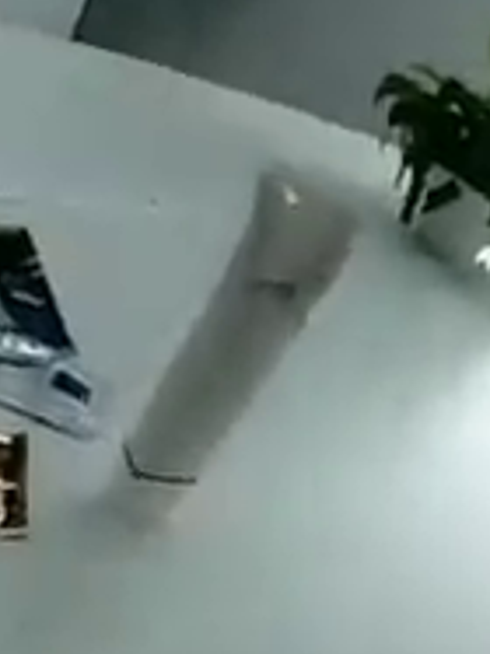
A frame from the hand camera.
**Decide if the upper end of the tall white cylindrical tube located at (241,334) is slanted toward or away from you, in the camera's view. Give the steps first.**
Ends: upper (331,184); lower (144,482)
Axis, lower to upper (right, down, forward): [0.50, -0.78, -0.39]
Result: toward

